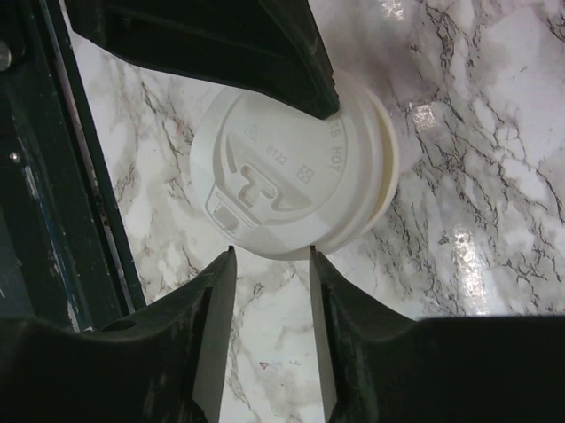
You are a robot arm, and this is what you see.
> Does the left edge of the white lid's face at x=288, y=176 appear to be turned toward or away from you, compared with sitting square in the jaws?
Away from me
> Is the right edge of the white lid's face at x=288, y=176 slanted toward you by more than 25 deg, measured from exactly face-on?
No
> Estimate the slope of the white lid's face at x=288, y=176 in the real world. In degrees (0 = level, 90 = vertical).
4 deg
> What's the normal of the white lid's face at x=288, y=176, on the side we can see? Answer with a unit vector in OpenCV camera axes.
[-0.30, 0.07, -0.95]
